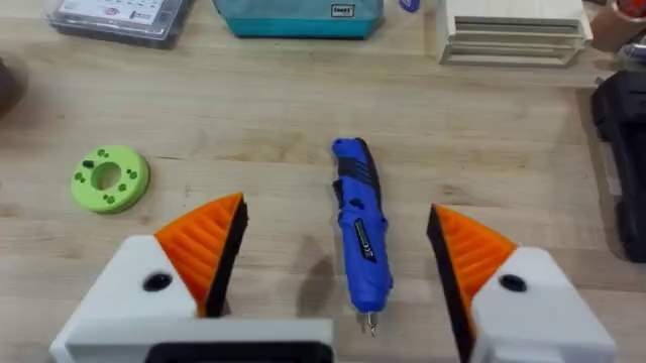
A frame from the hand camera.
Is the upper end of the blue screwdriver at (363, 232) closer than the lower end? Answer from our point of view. Nope.
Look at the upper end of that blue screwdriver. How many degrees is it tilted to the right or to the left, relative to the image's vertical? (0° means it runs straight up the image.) 7 deg to the left.
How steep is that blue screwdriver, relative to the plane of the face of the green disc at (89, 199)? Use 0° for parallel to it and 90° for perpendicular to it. 3 deg.
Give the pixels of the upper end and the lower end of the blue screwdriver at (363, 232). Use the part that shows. (350, 137) and (376, 335)
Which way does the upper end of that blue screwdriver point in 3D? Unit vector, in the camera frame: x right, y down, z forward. x=-0.08, y=-0.91, z=0.40
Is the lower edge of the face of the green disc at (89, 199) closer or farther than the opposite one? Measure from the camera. Closer.
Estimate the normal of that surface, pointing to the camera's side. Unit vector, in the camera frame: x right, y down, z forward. x=-0.03, y=-0.34, z=-0.94
